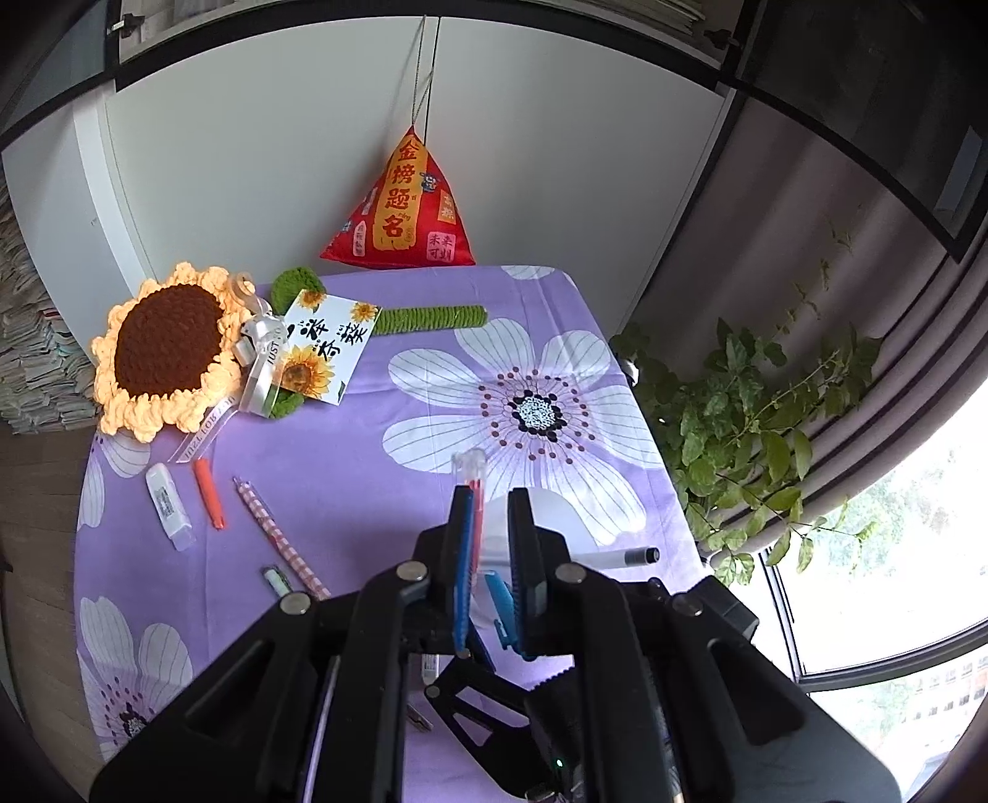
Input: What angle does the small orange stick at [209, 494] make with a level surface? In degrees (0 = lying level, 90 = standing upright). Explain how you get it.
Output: Ends: lower [221, 529]; upper [199, 458]
Axis, upper to lower (right, down, forward): x=0.59, y=0.72, z=-0.35
Up: x=0.16, y=-0.56, z=-0.81
Result: 1°
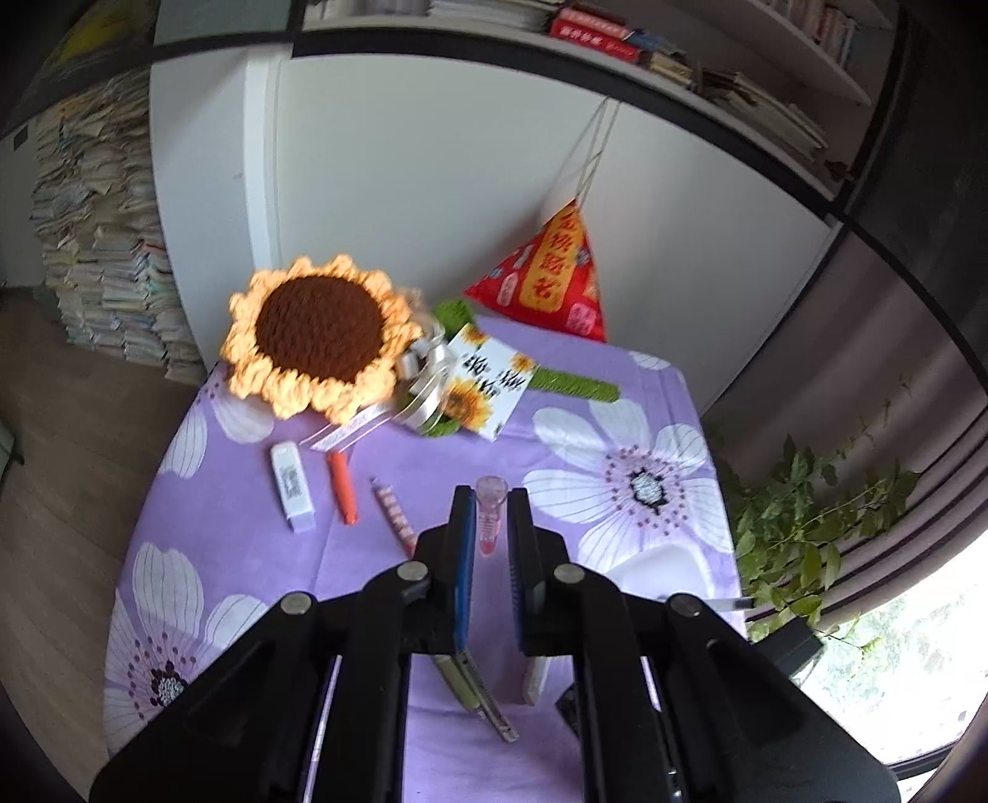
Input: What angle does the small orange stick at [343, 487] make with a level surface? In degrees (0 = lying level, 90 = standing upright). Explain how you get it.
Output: Ends: lower [352, 524]; upper [335, 449]
Axis, upper to lower (right, down, forward): x=0.38, y=0.78, z=-0.50
Up: x=0.22, y=-0.62, z=-0.75
Result: 1°
